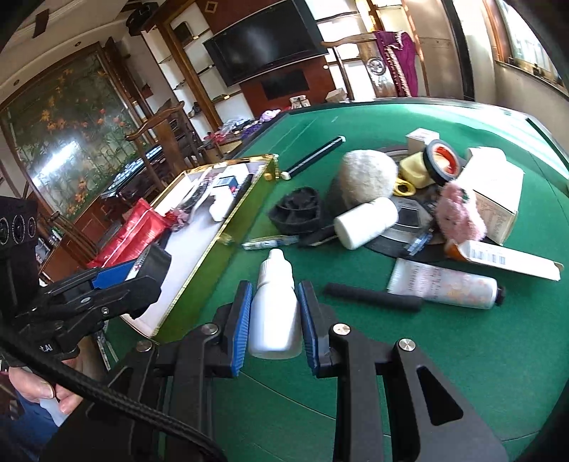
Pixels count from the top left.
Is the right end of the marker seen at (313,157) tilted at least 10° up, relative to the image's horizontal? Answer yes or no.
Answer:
yes
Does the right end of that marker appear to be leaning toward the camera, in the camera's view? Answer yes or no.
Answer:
no
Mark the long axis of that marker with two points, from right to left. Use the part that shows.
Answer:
(344,137) and (282,178)
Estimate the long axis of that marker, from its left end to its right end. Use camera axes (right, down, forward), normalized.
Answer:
[0.75, -0.61, 0.26]
